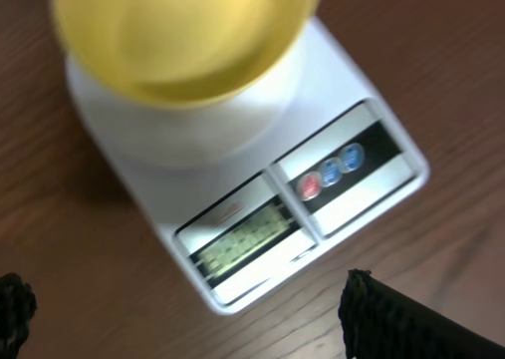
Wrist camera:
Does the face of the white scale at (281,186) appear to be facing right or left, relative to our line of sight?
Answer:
right
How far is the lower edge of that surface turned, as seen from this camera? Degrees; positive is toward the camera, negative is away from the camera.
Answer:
-1
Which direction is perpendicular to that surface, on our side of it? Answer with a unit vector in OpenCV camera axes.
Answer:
[0.13, 0.00, -0.99]
